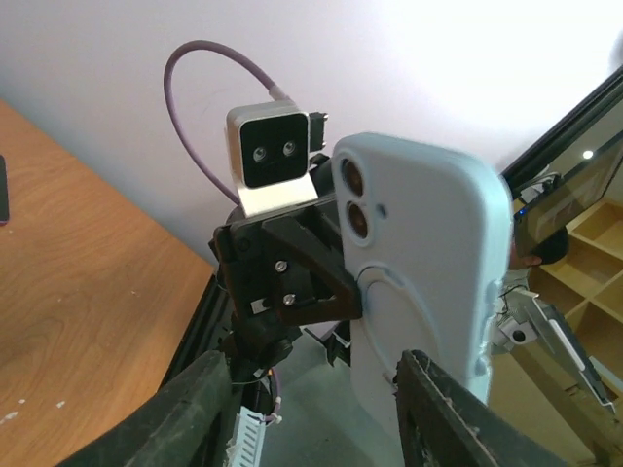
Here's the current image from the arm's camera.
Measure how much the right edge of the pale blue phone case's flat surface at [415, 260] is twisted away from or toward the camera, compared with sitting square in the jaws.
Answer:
60 deg toward the camera
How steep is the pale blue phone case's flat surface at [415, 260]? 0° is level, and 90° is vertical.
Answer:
45 deg
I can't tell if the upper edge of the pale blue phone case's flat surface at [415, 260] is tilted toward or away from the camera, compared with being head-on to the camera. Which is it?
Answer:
toward the camera
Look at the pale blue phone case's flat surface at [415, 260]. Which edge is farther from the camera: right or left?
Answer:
the left edge
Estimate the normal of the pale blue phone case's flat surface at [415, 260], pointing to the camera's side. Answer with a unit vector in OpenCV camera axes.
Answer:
x=-0.87, y=0.29, z=-0.40
